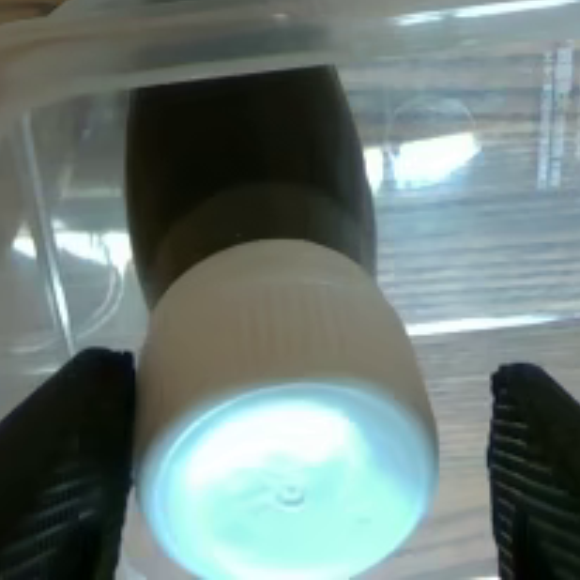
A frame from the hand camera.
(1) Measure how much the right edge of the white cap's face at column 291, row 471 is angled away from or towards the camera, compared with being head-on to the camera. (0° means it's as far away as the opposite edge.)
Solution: 5 degrees away
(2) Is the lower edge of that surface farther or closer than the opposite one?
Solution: farther
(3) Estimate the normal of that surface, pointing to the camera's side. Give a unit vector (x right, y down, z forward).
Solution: (0.06, 0.55, -0.83)
